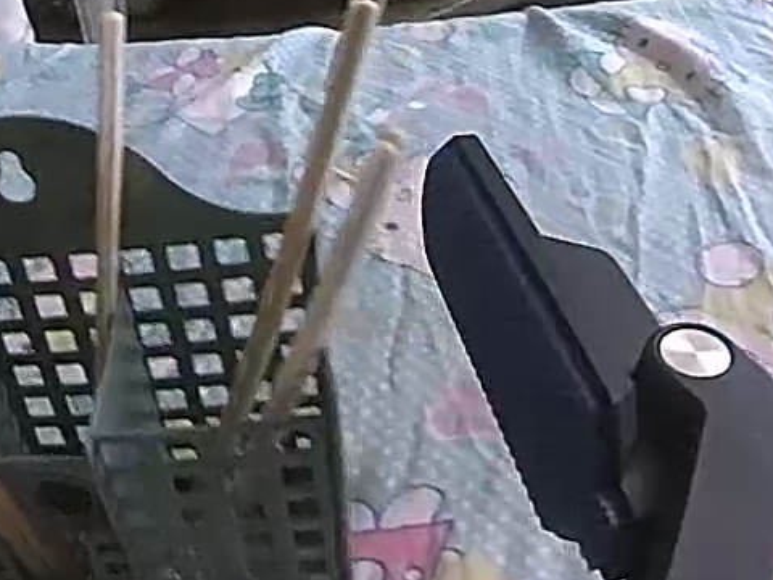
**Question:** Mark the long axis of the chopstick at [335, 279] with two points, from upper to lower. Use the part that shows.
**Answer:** [393, 132] and [271, 422]

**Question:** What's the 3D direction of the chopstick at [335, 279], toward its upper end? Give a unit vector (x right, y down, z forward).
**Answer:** (0.30, -0.67, -0.68)

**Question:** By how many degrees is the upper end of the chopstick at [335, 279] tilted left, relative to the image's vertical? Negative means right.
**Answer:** -23

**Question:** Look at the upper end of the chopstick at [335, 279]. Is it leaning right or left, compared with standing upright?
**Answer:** right

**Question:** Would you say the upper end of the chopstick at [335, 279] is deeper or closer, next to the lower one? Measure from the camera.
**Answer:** closer

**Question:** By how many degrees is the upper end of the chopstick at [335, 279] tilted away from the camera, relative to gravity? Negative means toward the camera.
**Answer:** -8

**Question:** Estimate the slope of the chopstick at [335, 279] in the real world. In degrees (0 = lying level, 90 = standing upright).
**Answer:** 68 degrees

